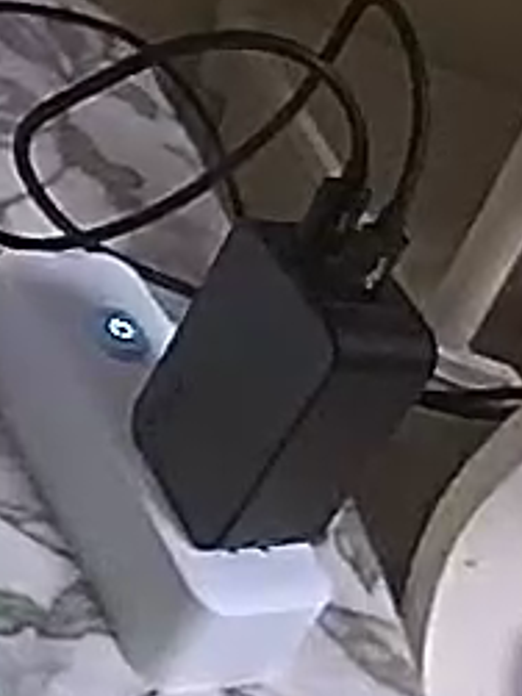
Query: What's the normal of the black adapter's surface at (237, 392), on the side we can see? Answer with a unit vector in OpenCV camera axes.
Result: x=-0.70, y=0.05, z=-0.72
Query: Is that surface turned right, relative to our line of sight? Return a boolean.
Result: False
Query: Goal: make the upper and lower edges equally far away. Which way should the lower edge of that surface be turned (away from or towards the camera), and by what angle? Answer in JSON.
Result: {"turn": "towards", "degrees": 5}
